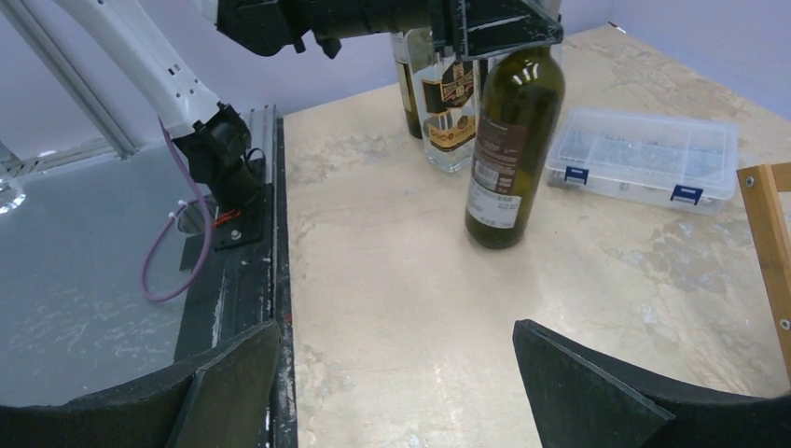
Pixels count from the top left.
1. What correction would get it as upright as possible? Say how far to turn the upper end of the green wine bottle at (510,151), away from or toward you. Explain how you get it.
Ends: upper (531,45); lower (490,247)
Axis, lower to upper (right, down, forward): x=-0.01, y=-0.74, z=-0.67
Up: x=-0.18, y=-0.69, z=-0.70
Result: Turn it toward me by 5 degrees.
